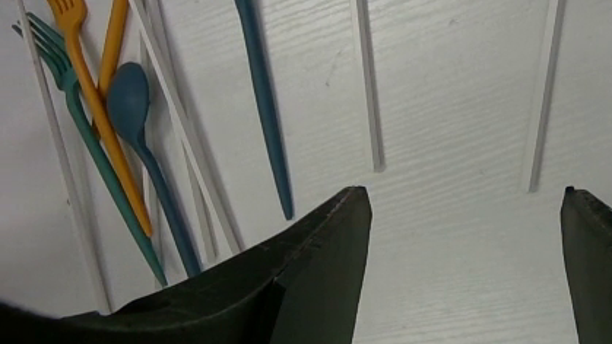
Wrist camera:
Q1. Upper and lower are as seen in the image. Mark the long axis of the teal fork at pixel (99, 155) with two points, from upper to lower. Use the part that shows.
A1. (32, 12) and (162, 287)

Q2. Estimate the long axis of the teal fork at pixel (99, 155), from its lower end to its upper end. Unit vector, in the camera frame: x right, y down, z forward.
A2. x=-0.45, y=-0.88, z=0.14

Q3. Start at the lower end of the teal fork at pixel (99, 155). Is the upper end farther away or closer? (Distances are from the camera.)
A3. farther away

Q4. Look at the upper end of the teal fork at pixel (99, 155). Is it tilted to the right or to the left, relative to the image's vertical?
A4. left

